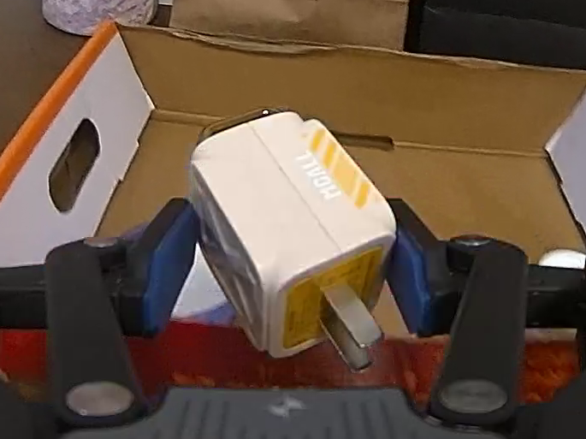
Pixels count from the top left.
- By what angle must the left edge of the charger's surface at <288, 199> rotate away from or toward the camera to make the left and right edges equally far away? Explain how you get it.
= Normal (right, down, forward): [0.03, -0.57, -0.82]
Result: turn it away from the camera by 2°
